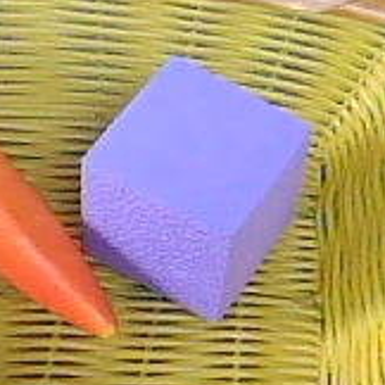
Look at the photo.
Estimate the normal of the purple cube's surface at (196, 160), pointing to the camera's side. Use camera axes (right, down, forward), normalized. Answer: [0.09, -0.57, -0.82]
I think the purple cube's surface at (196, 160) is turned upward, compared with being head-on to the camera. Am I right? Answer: Yep.
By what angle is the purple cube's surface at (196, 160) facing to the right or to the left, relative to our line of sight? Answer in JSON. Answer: {"direction": "right", "degrees": 6}
